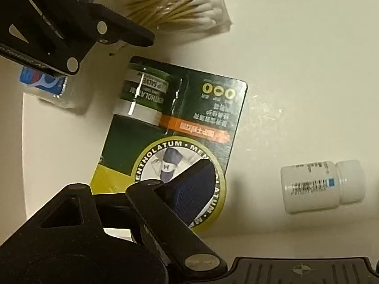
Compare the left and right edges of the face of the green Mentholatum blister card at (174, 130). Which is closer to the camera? Right
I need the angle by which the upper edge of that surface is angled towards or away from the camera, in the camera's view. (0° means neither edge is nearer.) 7° away
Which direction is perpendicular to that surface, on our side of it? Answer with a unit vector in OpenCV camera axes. x=-0.26, y=-0.08, z=-0.96
